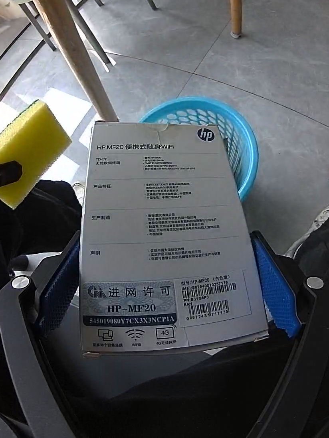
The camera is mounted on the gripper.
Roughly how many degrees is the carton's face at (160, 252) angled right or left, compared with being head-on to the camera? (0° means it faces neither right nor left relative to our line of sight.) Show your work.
Normal (right, down, forward): x=0.10, y=-0.37, z=-0.92
Result: right by 5 deg
